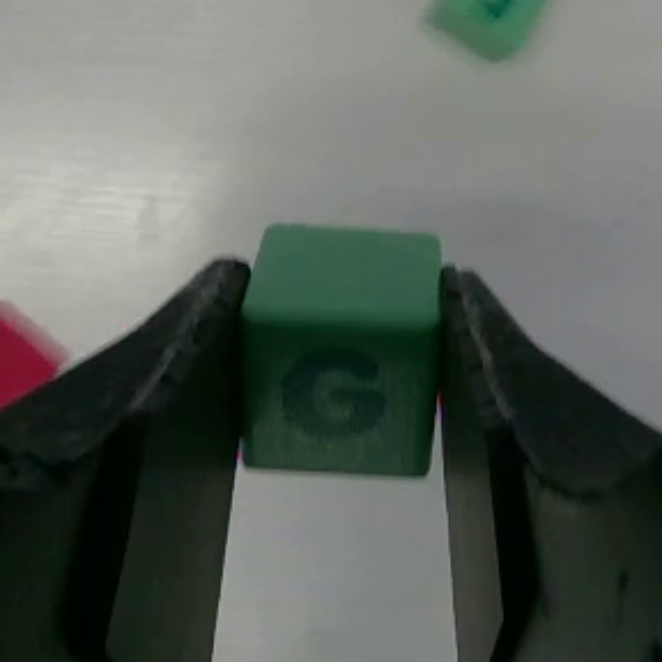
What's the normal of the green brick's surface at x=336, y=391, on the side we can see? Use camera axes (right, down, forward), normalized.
(-0.09, 0.55, -0.83)
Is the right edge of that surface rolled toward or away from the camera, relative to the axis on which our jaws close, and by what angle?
Toward the camera by 2°
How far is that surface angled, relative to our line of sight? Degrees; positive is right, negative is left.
-6
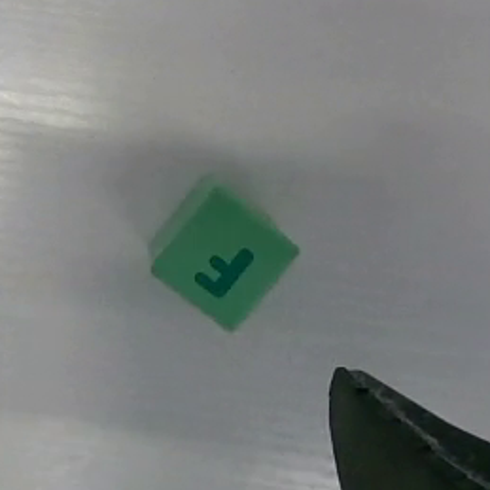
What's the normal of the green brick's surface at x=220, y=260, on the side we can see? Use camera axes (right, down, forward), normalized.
(0.17, 0.16, -0.97)
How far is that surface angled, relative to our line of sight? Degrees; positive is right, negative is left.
8
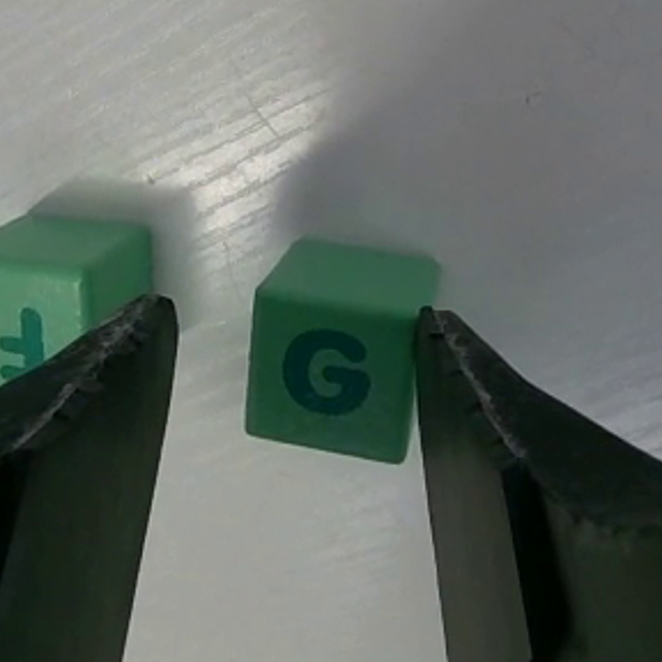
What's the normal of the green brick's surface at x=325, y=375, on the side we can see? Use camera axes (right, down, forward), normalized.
(-0.15, 0.37, -0.92)
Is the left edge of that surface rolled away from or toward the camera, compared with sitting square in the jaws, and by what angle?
Away from the camera by 8°
